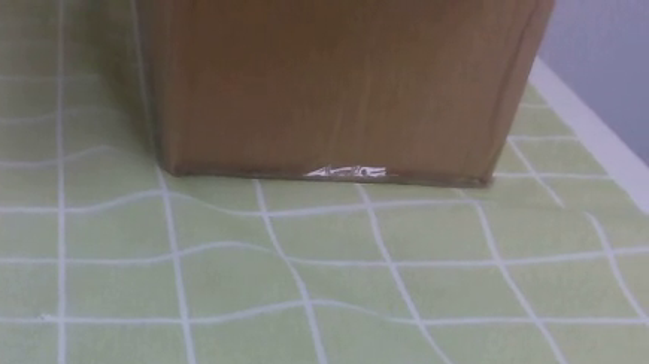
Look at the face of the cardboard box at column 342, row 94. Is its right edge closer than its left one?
nope

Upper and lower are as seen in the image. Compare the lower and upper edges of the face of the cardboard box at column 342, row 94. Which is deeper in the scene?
lower

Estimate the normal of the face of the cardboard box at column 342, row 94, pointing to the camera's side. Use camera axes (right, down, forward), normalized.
x=0.17, y=0.51, z=-0.84

